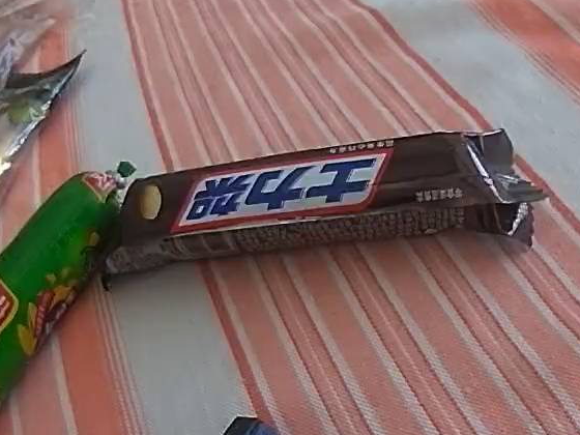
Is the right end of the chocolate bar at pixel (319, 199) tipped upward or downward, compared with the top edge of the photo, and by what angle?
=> upward by 8°
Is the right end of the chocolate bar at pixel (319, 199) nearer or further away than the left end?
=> nearer
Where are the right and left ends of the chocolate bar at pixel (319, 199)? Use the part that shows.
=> (541, 171) and (100, 234)
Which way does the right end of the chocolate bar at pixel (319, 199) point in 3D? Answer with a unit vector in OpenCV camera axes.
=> (0.96, -0.13, -0.26)
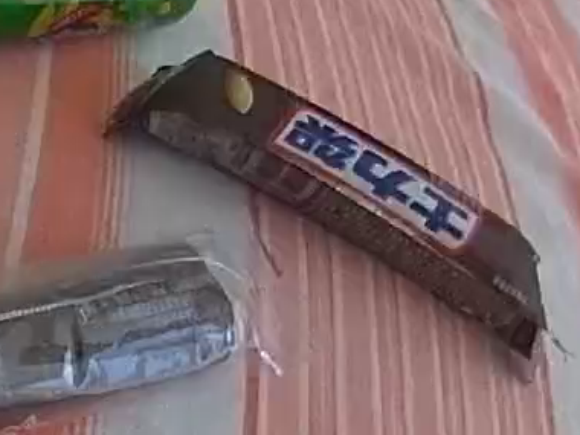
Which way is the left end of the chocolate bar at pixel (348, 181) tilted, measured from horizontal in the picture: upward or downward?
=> upward
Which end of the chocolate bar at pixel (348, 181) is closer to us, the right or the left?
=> the left end
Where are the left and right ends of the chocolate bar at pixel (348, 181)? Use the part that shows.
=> (129, 65) and (550, 321)
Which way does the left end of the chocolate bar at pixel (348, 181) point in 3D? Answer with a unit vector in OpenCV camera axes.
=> (-0.88, -0.45, -0.16)
